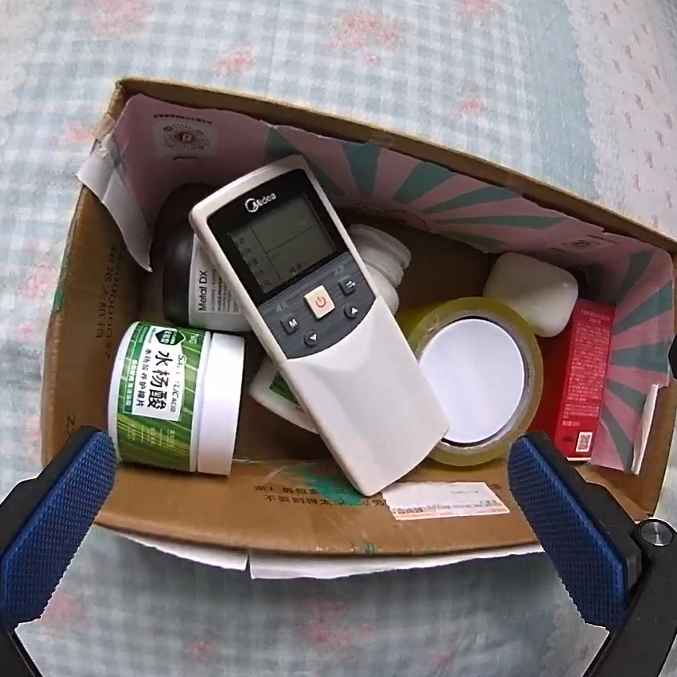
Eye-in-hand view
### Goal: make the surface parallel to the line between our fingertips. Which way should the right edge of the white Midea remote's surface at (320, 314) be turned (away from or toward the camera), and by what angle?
Turn it toward the camera by 14 degrees

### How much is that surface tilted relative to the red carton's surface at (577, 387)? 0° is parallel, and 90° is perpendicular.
11 degrees

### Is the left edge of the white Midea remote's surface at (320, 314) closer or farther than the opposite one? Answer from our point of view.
Closer

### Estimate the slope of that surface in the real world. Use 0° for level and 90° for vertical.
7 degrees

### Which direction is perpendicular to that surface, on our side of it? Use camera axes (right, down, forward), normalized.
x=0.31, y=0.13, z=-0.94

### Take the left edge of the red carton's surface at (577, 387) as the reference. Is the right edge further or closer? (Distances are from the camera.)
Further

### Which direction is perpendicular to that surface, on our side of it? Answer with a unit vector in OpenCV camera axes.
x=0.17, y=0.02, z=-0.98

